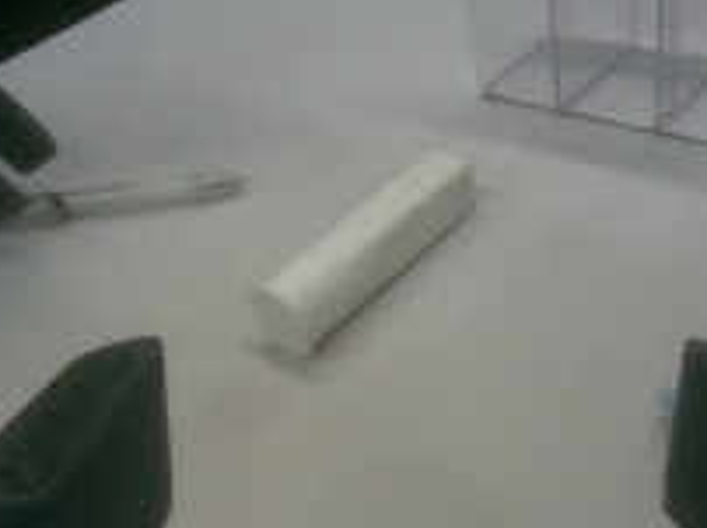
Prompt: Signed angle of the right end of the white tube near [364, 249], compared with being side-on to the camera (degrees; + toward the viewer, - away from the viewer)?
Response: -34

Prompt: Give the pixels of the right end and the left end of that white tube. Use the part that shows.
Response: [466, 162] and [265, 335]

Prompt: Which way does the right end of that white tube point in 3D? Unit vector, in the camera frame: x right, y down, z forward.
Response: (0.65, -0.56, 0.52)

